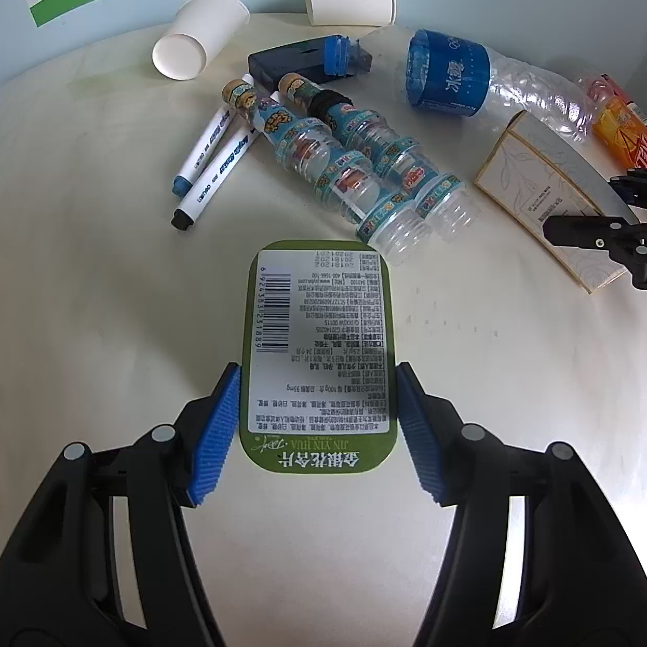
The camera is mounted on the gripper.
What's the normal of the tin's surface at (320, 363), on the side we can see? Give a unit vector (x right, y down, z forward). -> [0.02, -0.30, -0.95]
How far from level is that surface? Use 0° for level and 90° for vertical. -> 3°
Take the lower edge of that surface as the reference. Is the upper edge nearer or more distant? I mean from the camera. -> more distant
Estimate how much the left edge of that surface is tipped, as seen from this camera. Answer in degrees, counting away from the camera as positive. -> 0
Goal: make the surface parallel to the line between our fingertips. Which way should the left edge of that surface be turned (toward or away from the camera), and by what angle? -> turn it 1° toward the camera
